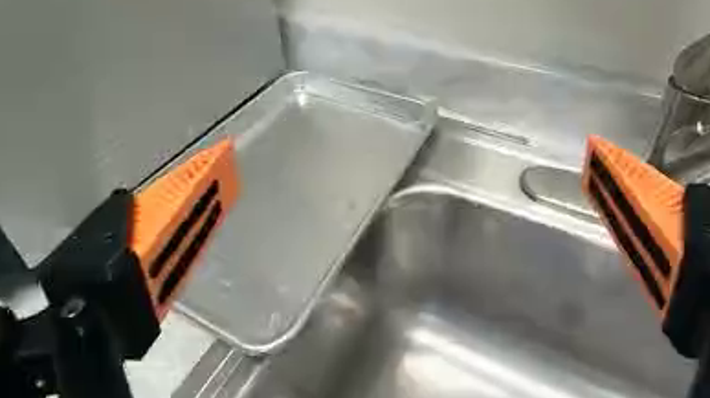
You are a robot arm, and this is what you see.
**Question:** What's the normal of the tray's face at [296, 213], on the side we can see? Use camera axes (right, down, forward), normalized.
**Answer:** (-0.09, -0.67, -0.73)

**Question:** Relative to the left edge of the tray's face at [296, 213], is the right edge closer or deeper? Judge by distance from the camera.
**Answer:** closer

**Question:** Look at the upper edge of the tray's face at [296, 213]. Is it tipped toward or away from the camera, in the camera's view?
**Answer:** away from the camera

